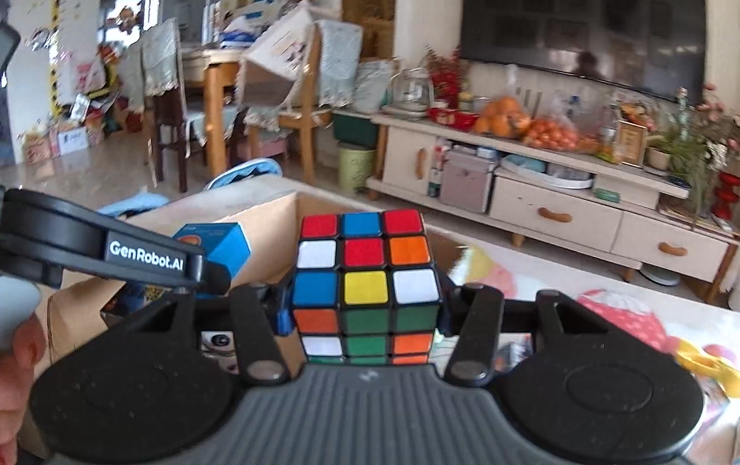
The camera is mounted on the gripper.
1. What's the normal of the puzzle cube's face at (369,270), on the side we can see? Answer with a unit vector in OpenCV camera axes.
(-0.05, -0.69, -0.72)
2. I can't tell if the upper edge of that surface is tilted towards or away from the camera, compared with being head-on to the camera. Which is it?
Away
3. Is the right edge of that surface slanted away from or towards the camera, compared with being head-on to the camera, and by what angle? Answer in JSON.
{"direction": "towards", "degrees": 4}
